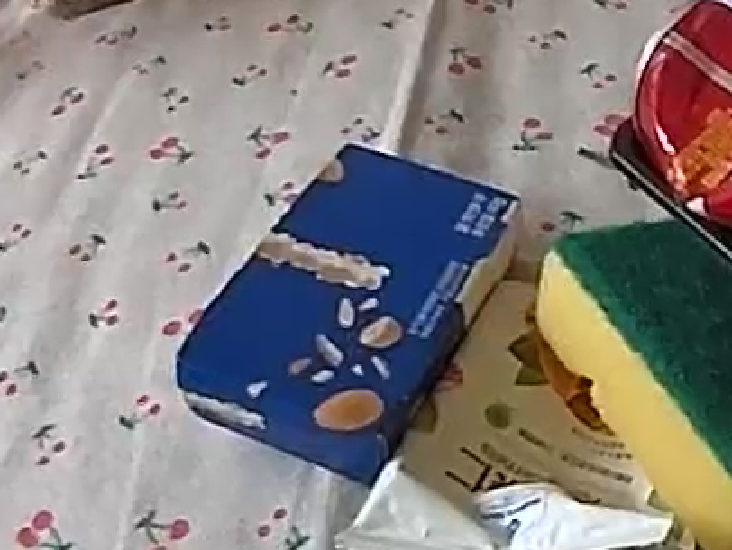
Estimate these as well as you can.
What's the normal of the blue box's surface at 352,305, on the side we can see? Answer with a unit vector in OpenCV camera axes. x=-0.04, y=-0.69, z=-0.72
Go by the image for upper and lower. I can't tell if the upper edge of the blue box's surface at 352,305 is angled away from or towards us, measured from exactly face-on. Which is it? Away from us.
